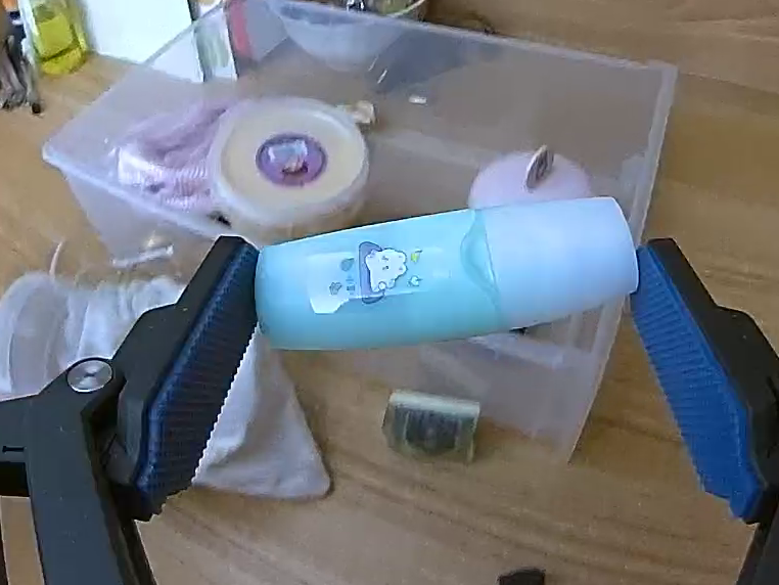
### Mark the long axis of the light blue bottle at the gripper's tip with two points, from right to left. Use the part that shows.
(635, 241) and (255, 307)

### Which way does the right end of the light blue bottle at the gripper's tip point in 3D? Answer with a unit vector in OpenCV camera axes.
[0.99, -0.16, -0.02]

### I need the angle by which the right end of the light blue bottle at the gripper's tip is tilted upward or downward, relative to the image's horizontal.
10 deg upward

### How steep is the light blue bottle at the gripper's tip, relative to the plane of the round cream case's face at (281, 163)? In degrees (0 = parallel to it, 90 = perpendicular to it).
10 deg

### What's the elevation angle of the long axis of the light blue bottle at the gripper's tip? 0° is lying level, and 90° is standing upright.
1 deg

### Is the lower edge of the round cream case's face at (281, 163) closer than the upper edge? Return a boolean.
True

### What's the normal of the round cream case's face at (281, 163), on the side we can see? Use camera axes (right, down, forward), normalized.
[0.08, -0.48, -0.87]

